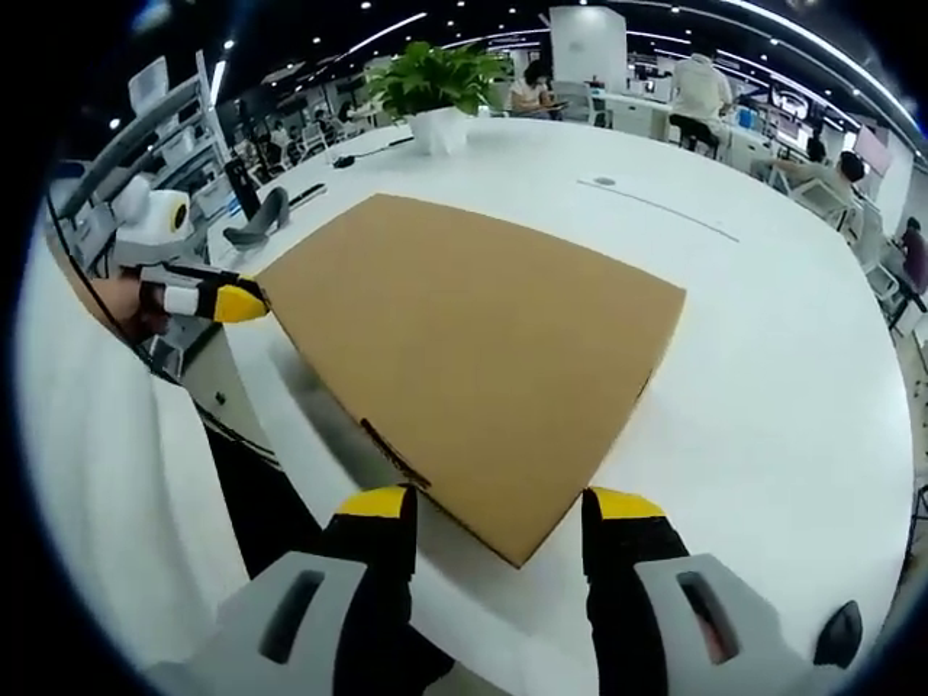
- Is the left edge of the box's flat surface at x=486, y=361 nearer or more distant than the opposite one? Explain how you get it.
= Normal (right, down, forward): (-0.18, -0.60, -0.78)
Result: more distant
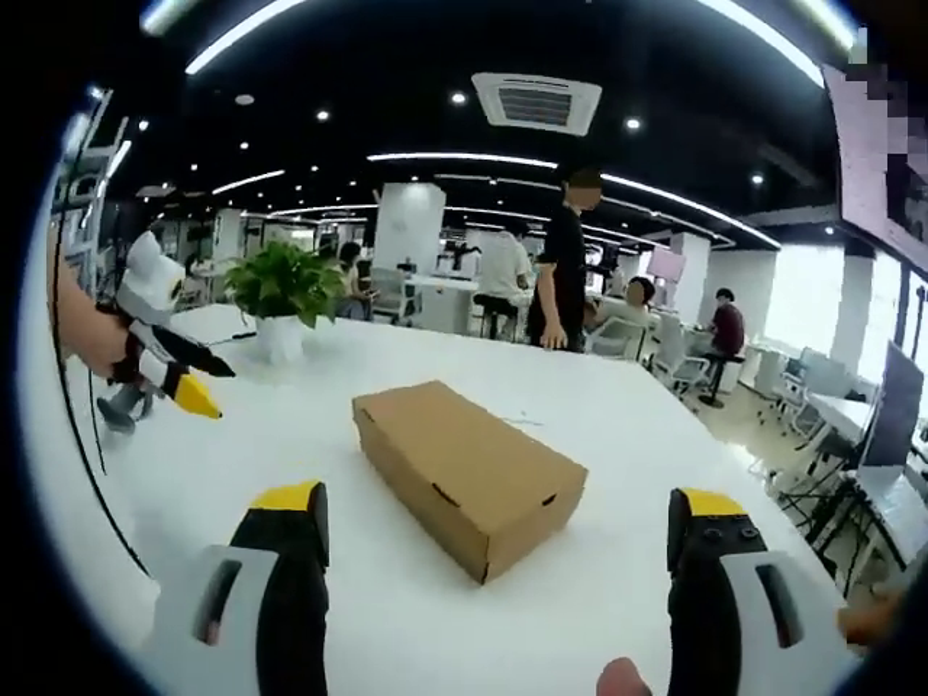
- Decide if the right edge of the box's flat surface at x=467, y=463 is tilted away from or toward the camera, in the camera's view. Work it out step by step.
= Normal (right, down, forward): (0.10, -0.96, -0.27)
Result: away from the camera
